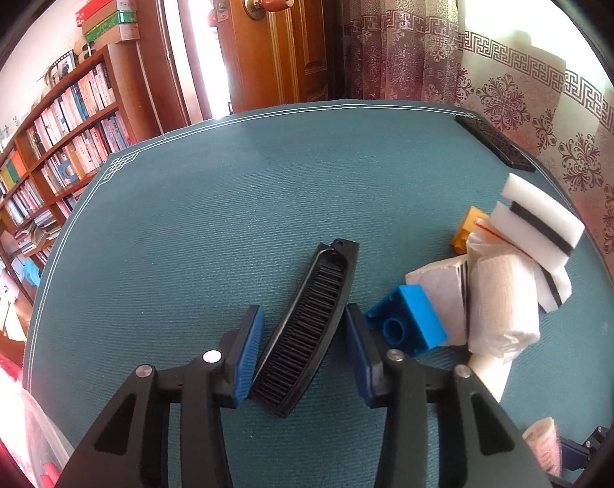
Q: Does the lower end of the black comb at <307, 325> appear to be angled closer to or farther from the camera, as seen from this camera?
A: closer
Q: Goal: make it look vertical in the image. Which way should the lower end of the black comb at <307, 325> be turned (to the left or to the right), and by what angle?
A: turn it 26 degrees right
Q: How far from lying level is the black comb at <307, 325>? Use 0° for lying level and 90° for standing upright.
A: 1 degree
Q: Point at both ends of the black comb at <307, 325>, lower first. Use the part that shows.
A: <265, 409> and <347, 238>
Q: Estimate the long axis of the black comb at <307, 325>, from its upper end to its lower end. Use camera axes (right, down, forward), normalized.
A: [-0.41, 0.74, -0.53]
